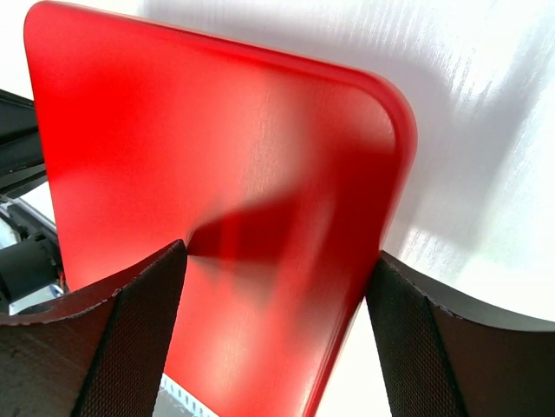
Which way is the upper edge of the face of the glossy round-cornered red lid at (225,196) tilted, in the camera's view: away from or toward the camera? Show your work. Normal (right, down, forward): [-0.48, 0.31, -0.82]
Result: Toward
